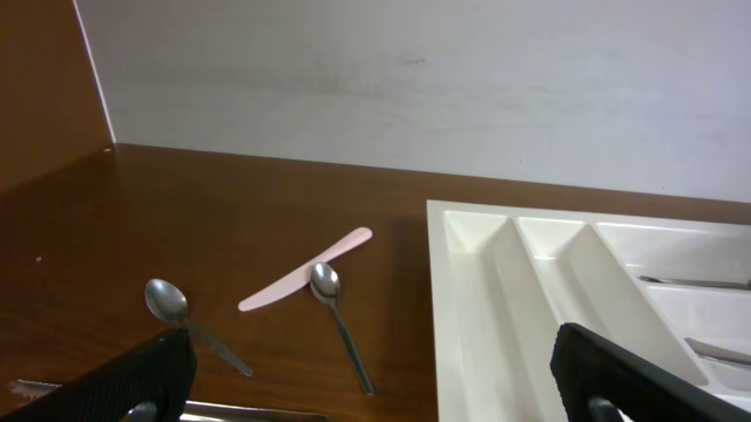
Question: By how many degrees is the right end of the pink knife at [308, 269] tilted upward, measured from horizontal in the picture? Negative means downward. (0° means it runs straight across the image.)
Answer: 35

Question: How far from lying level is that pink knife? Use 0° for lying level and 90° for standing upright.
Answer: 1°.

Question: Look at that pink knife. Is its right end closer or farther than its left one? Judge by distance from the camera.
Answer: Farther.

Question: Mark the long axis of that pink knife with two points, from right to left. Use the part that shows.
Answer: [368, 227] and [242, 314]

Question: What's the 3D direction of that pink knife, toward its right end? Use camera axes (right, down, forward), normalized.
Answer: (0.60, -0.39, 0.70)

